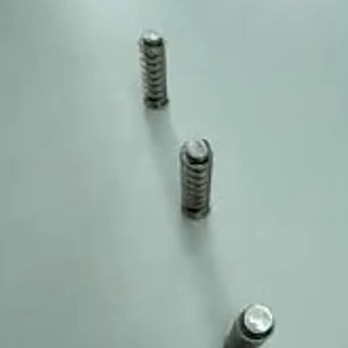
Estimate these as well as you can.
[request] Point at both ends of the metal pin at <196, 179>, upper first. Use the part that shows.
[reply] <195, 140> and <196, 218>
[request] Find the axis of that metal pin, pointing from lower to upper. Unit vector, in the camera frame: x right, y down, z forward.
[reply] (-0.04, -0.62, -0.78)
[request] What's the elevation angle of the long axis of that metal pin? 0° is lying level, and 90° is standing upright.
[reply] 84 deg
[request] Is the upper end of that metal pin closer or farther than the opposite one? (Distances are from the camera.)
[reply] closer
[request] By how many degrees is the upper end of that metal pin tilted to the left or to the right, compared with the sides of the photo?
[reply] 0 deg
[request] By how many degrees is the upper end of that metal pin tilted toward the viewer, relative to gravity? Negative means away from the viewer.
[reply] -6
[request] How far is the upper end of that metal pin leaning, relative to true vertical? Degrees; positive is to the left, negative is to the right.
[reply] 2
